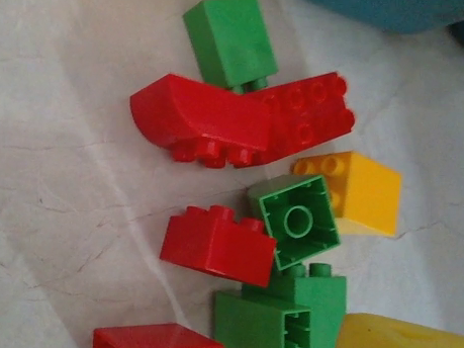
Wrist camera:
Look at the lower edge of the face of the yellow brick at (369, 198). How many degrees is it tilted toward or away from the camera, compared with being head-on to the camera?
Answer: 2 degrees toward
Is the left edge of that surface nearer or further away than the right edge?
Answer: nearer
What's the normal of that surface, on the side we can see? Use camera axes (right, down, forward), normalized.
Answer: (0.63, -0.07, -0.77)
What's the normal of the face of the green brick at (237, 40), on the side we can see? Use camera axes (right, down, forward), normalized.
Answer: (0.63, -0.07, -0.78)
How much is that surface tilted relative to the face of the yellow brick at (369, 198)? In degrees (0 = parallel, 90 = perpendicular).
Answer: 0 degrees
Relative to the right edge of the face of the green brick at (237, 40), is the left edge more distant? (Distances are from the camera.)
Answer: no
